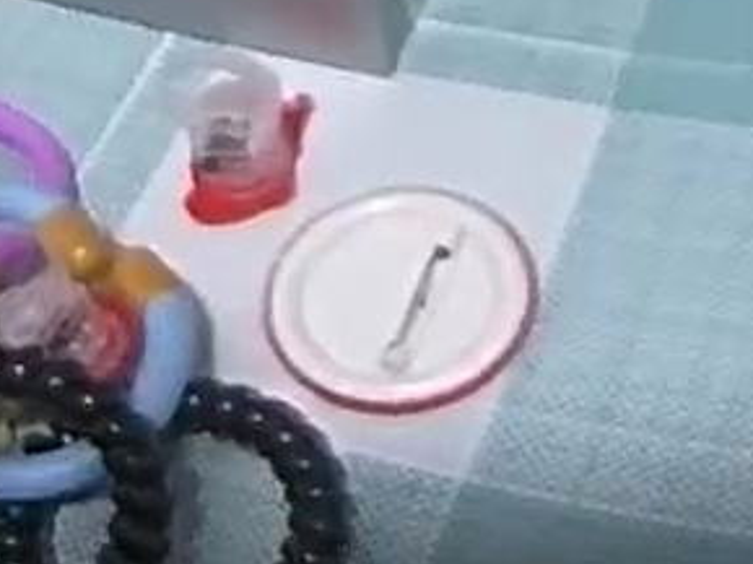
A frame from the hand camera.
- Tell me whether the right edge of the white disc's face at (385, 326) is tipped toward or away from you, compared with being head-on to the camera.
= toward
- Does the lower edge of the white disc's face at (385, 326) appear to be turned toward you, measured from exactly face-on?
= yep
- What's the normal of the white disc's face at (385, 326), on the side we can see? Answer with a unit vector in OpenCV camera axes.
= (-0.17, -0.54, -0.82)
